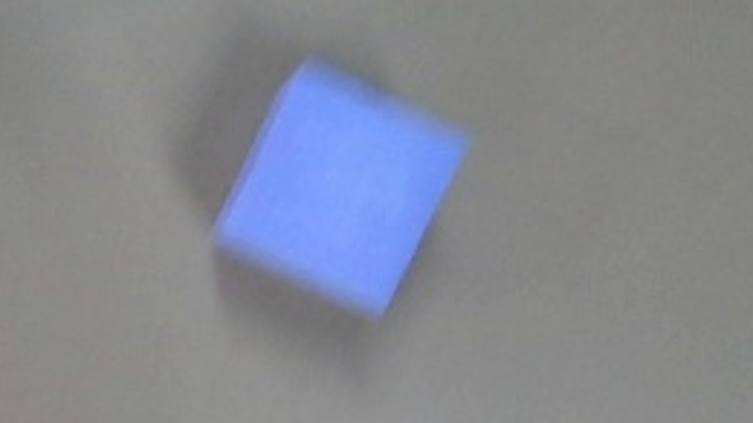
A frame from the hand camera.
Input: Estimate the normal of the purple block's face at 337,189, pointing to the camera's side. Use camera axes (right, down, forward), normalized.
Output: x=0.18, y=-0.04, z=-0.98
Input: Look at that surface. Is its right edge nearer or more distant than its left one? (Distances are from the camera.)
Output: more distant
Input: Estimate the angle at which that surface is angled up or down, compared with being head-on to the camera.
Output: 4° up
